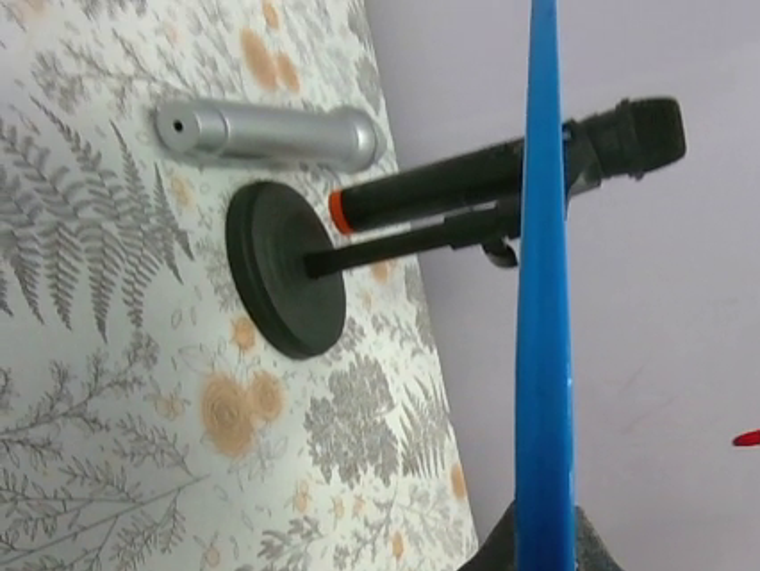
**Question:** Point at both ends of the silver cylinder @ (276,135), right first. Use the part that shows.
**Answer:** (384,143) and (157,126)

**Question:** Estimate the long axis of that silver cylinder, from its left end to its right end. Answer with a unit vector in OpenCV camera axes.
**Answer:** x=0.41, y=-0.16, z=0.90

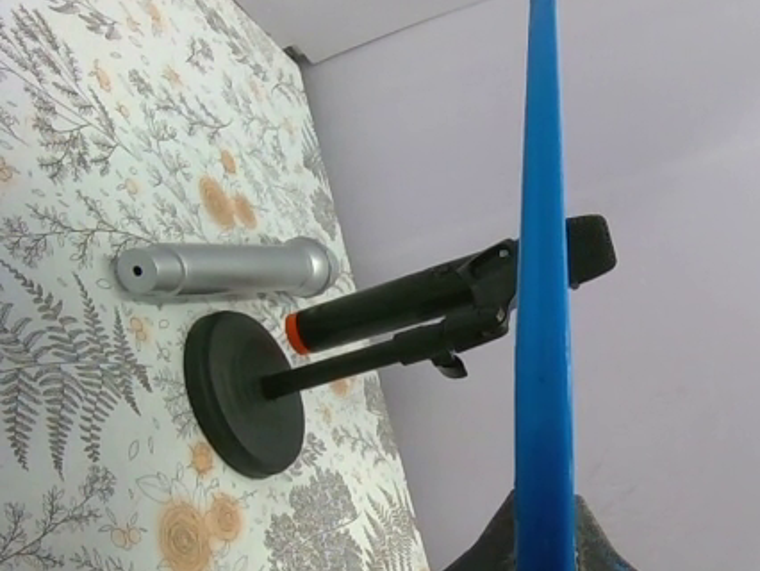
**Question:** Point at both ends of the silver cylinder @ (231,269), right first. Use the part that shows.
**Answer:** (335,266) and (116,273)

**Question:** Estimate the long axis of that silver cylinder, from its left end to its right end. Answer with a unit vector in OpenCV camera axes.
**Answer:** x=0.36, y=-0.04, z=0.93

